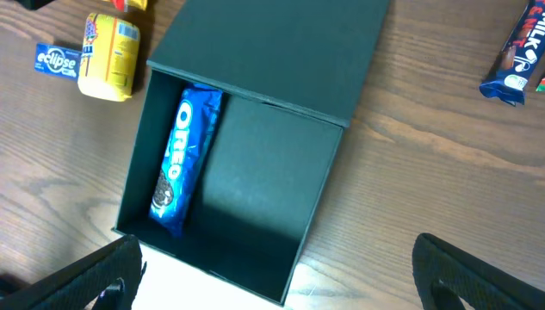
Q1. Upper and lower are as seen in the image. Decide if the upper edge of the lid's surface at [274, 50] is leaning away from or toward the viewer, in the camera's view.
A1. Away.

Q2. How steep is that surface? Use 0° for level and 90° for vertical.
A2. 27 deg.

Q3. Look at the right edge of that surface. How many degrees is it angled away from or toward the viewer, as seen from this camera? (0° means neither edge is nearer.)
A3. Toward by 5 deg.

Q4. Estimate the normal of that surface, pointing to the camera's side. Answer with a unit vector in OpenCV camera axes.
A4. [-0.07, -0.33, -0.94]

